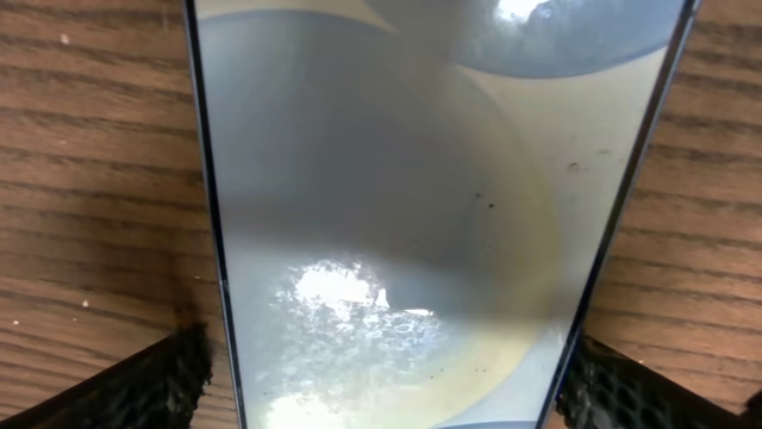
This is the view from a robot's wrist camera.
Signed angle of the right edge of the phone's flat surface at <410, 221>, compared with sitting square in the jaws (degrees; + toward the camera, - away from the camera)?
1
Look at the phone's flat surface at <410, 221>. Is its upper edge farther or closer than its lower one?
Closer.
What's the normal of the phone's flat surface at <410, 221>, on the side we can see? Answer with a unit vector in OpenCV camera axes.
(-0.03, 0.40, -0.92)
